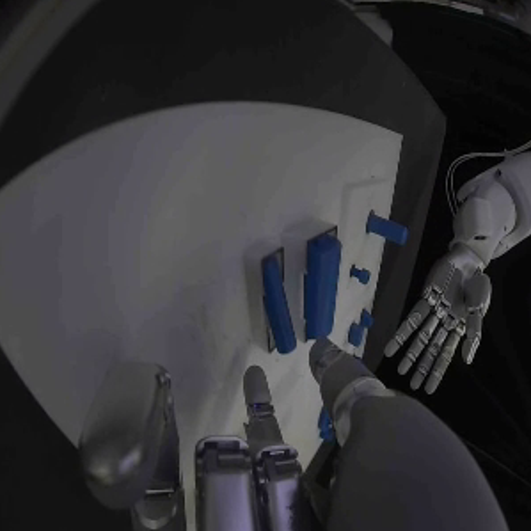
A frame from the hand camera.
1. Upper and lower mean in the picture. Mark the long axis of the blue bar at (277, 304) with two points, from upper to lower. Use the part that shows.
(268, 255) and (286, 353)
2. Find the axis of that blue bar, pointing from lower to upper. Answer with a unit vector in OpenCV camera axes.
x=-0.22, y=-0.97, z=-0.13
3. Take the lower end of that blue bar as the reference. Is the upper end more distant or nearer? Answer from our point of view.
nearer
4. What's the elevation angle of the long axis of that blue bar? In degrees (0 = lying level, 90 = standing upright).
17 deg
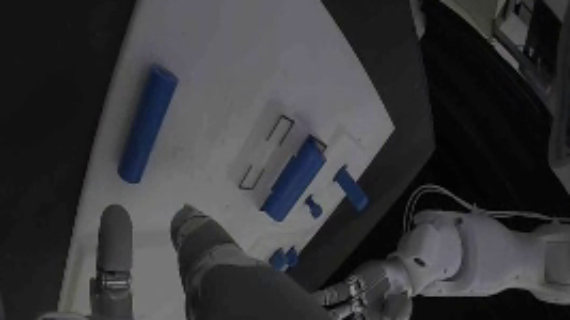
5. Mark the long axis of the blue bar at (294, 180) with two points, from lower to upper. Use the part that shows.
(269, 216) and (321, 143)
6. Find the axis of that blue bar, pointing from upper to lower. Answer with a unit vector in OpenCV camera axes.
x=-0.62, y=0.74, z=0.26
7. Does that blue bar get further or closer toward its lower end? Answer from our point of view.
further
